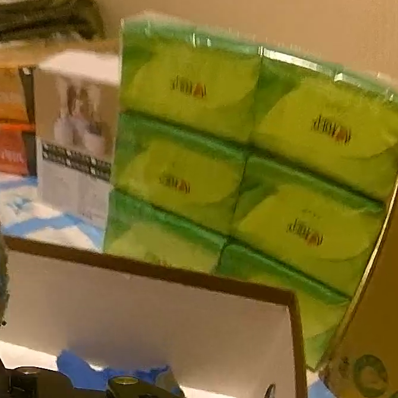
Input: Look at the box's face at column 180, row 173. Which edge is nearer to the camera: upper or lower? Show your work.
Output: Normal (right, down, forward): x=-0.37, y=0.29, z=-0.88
Result: Upper
